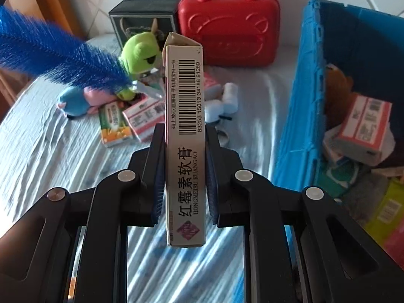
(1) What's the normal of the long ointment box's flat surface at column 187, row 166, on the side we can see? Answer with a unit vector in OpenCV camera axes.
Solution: [0.05, -0.04, -1.00]
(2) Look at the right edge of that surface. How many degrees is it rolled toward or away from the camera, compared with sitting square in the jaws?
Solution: 0°
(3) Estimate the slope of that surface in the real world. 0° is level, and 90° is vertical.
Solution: 29°
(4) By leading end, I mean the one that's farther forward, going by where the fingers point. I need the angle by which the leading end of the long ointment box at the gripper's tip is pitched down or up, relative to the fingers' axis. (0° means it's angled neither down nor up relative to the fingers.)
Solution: 54° up
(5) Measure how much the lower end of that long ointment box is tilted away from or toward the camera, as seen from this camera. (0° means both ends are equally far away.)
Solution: 4° toward the camera
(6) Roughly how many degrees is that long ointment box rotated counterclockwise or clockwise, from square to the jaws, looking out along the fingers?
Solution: 1° counterclockwise
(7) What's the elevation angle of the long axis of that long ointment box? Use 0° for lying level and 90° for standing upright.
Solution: 28°
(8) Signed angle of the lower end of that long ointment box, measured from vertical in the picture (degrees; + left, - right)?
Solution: -1
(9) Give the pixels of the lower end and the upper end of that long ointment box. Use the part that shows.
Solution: column 187, row 248 and column 184, row 34
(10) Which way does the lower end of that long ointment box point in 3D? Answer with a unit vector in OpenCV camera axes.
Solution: [0.03, 1.00, -0.02]
